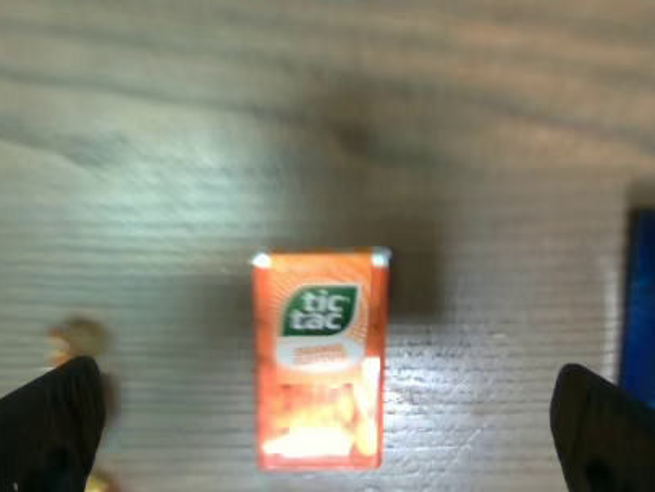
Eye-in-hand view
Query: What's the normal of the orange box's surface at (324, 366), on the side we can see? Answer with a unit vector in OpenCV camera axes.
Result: (0.06, 0.13, -0.99)
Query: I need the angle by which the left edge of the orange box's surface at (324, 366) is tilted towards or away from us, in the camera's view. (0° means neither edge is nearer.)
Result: 3 degrees towards us.
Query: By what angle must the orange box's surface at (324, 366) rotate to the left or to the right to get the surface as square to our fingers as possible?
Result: Turn it 7 degrees to the left.
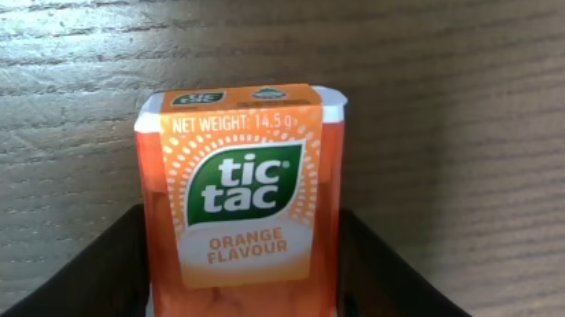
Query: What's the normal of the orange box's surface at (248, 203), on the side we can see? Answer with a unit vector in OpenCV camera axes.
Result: (0.17, 0.38, -0.91)
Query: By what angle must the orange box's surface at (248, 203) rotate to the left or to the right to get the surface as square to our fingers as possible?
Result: Turn it 8 degrees to the left.
